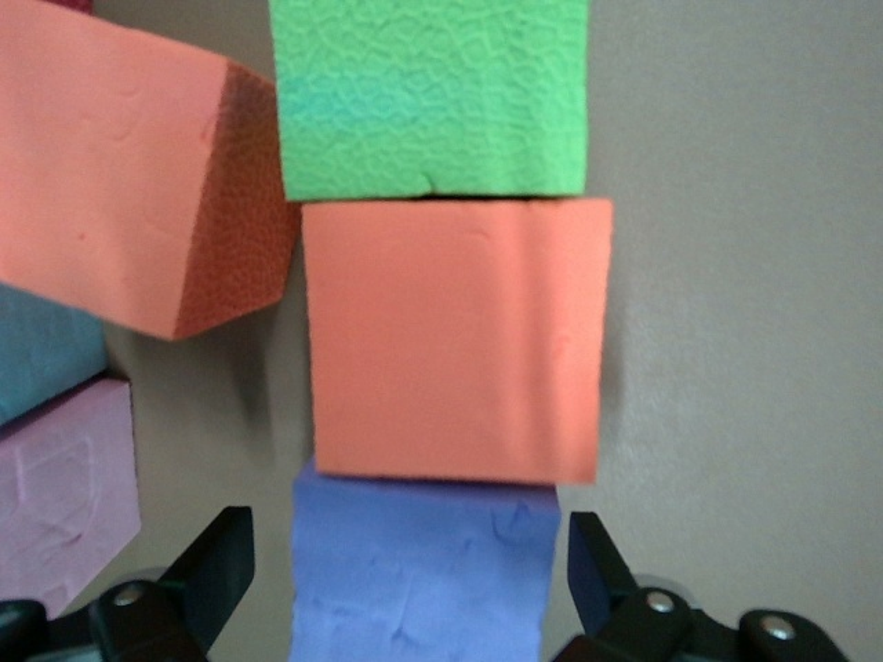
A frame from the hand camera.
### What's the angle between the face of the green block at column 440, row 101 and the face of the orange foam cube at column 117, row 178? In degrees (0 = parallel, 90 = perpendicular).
3 degrees

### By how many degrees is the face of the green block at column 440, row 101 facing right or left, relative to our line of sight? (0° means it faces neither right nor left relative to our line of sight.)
Left by 8 degrees

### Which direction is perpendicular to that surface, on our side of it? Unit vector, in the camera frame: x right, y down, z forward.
(-0.13, 0.23, -0.96)

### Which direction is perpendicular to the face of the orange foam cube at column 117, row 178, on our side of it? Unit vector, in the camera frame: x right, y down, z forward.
(-0.10, 0.20, -0.97)

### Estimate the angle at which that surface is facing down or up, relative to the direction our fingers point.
Down by 7 degrees

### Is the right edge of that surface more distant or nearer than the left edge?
Nearer

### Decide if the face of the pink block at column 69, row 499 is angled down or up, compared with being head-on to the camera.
Down

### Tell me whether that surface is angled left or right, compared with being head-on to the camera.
Right

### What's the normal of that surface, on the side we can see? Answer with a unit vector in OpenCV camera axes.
(1.00, 0.09, -0.05)

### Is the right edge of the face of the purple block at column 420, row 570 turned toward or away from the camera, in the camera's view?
Toward the camera

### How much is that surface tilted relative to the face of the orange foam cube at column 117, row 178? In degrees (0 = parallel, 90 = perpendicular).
1 degree

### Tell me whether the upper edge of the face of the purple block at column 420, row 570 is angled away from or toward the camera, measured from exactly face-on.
Toward the camera

